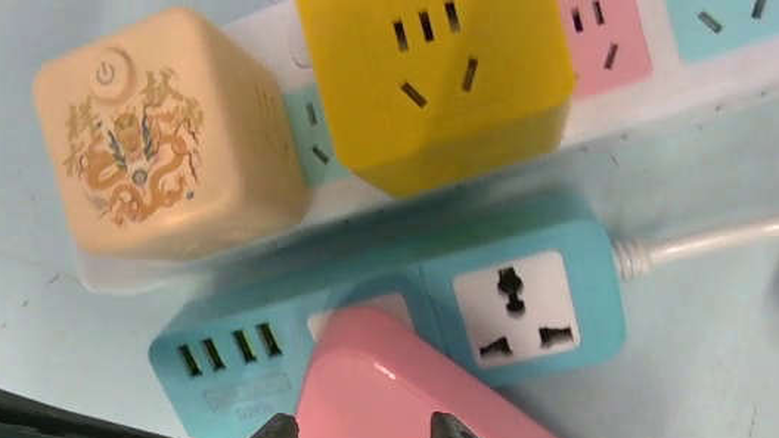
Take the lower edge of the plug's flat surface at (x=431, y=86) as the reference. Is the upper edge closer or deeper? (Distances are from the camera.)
deeper
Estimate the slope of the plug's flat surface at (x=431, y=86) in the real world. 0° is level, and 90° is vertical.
3°
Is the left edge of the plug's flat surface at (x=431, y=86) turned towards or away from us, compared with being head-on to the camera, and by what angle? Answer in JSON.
{"direction": "away", "degrees": 8}
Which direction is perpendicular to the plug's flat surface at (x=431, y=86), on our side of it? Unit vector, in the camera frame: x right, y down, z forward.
(-0.20, -0.09, -0.98)
